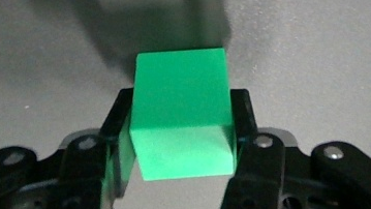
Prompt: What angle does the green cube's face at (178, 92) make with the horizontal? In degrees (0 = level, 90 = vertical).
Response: 88 deg

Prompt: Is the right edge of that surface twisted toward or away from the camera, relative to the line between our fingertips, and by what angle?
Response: 0 deg

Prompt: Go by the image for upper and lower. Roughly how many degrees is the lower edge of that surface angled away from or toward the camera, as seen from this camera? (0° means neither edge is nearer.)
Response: 35 deg toward the camera

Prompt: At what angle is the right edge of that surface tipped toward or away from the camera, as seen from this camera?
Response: 5 deg toward the camera

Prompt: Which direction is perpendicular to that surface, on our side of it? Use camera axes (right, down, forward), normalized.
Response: [-0.06, -0.55, -0.83]

